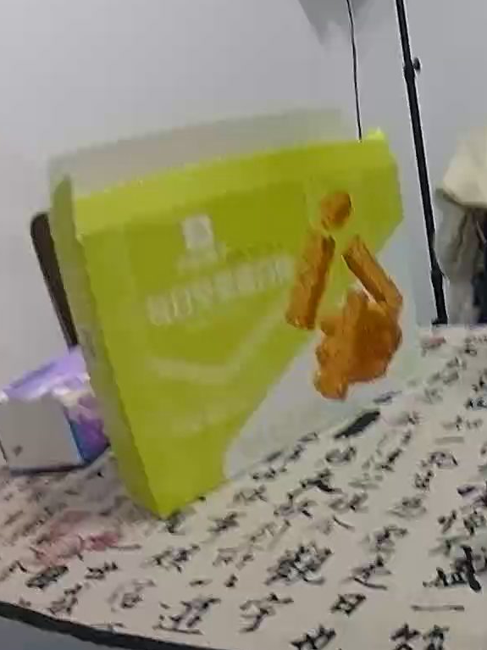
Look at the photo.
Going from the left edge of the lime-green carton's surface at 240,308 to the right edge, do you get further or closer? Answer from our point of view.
Further
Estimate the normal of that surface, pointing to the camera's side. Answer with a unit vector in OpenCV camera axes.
x=0.53, y=0.07, z=-0.84
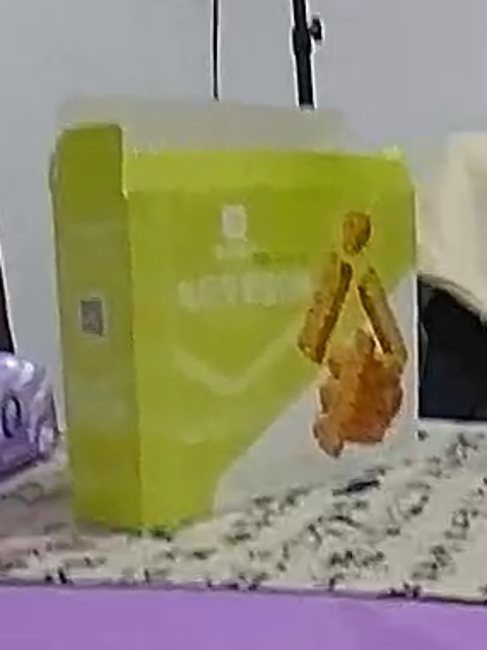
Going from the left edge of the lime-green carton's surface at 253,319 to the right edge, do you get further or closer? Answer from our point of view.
Further
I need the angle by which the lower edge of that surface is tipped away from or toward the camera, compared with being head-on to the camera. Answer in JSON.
{"direction": "away", "degrees": 4}
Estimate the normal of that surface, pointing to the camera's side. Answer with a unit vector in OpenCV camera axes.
x=0.74, y=0.05, z=-0.67
